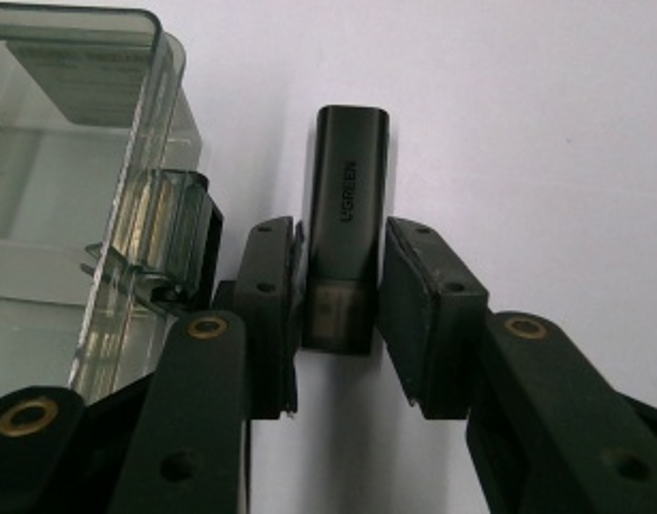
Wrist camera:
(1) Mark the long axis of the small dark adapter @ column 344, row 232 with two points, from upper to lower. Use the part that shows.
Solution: column 355, row 106 and column 334, row 353
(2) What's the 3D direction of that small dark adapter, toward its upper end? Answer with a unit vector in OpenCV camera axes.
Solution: [0.09, -0.97, 0.24]
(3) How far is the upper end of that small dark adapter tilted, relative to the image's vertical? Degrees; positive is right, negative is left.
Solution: 5
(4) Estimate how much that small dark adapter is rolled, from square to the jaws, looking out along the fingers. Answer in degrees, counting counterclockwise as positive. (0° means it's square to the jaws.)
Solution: -7
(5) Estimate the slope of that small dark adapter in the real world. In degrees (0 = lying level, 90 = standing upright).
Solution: 4 deg.
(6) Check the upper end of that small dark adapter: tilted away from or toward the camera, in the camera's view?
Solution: Away.
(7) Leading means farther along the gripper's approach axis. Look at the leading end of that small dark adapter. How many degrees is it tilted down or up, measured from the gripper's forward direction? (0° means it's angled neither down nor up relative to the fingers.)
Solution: 59 deg up.
